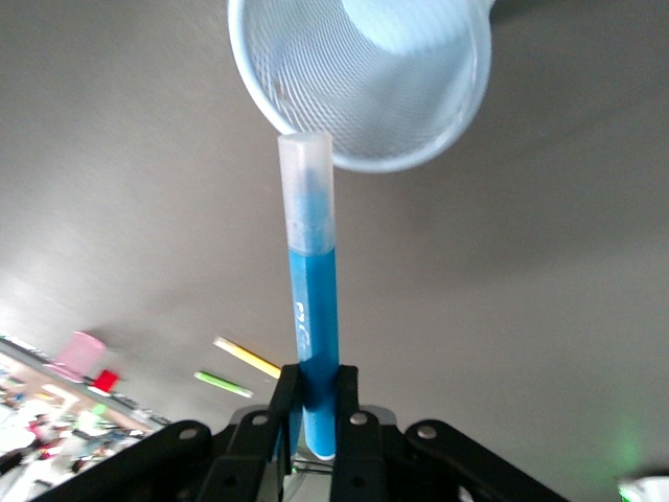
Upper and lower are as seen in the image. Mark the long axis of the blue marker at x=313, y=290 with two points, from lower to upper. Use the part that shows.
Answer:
x=325, y=459 and x=302, y=133
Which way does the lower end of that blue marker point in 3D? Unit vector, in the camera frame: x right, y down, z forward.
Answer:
(0.04, 0.90, 0.44)
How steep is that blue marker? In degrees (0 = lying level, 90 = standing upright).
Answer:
24 degrees
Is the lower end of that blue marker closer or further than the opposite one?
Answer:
Further
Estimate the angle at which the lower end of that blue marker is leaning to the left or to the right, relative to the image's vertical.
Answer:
4 degrees right
